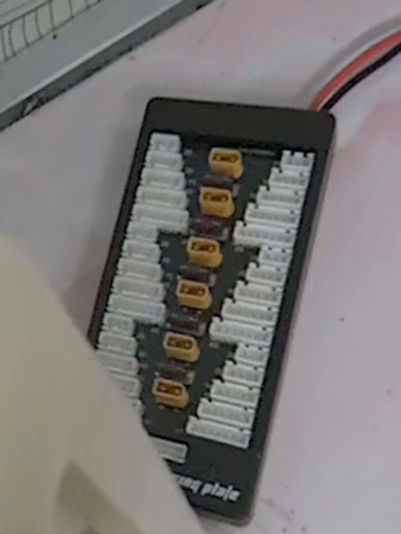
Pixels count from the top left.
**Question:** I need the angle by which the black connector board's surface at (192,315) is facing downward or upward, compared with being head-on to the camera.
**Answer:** 18° upward

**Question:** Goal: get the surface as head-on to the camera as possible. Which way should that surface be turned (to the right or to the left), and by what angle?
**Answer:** Turn it 5° to the right

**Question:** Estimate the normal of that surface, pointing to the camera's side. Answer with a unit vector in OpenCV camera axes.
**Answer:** x=-0.08, y=-0.35, z=-0.93

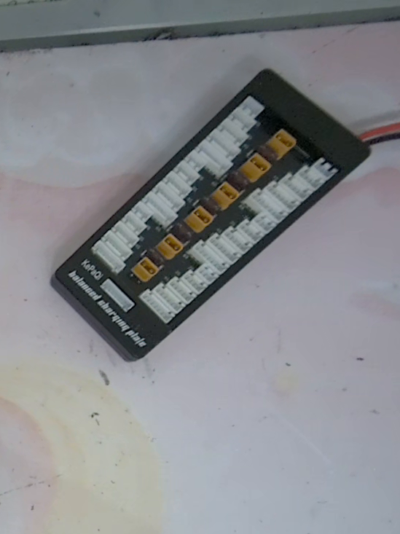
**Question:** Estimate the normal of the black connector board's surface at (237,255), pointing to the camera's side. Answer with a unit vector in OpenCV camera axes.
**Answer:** x=0.36, y=-0.24, z=-0.90

